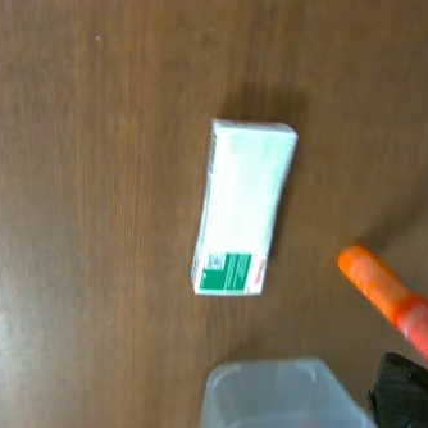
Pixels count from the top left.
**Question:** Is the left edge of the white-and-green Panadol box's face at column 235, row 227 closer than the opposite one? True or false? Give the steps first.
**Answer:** Normal (right, down, forward): [0.18, 0.41, -0.89]
Result: true

